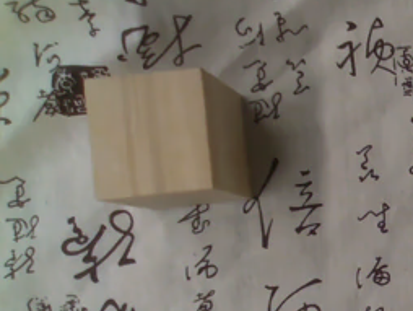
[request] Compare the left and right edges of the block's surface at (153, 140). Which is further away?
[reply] The left edge
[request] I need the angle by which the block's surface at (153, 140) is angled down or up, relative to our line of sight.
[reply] 12 degrees up
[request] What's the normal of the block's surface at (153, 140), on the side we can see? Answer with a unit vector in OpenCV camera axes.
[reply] [-0.34, -0.18, -0.92]
